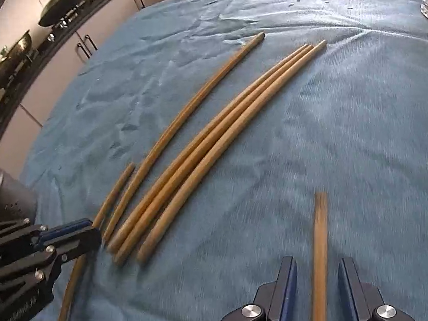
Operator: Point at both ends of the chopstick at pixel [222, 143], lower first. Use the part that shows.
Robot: [139, 262] and [326, 41]
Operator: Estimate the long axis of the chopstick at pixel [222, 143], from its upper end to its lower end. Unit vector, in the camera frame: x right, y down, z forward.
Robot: [-0.62, 0.76, -0.19]
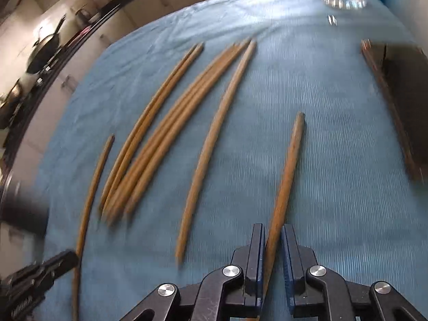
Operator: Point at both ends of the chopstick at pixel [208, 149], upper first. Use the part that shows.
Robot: [254, 40] and [176, 262]
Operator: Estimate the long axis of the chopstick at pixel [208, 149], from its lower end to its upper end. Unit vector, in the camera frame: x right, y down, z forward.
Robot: [0.29, -0.89, 0.35]
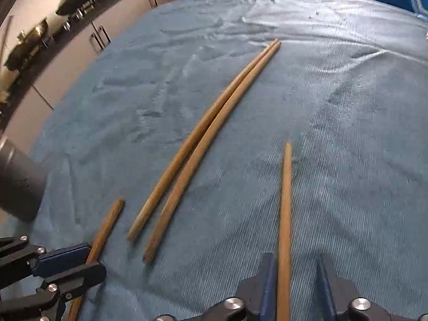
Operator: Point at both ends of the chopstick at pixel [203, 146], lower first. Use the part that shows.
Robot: [146, 262] and [280, 41]
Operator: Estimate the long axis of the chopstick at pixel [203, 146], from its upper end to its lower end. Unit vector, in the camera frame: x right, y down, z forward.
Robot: [-0.46, 0.82, -0.35]
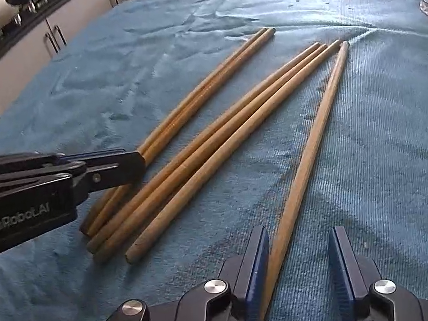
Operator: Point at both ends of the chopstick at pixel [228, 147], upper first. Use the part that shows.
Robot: [338, 41] and [128, 261]
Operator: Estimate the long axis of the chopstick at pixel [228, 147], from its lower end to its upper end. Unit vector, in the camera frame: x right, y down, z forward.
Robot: [0.65, -0.68, 0.33]
